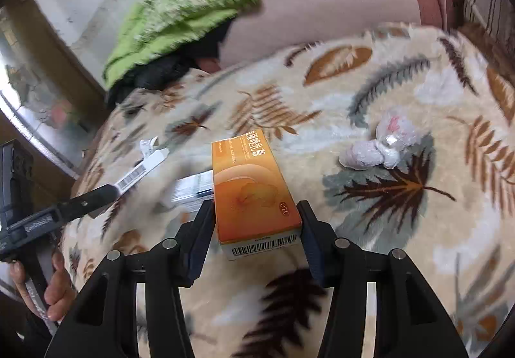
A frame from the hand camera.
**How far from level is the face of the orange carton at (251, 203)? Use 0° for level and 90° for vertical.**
19°

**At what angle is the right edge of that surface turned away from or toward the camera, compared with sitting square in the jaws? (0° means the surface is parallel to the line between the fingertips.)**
5° toward

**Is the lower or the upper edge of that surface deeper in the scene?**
upper

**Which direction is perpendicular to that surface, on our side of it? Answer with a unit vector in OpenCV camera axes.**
x=-0.08, y=-0.61, z=-0.78

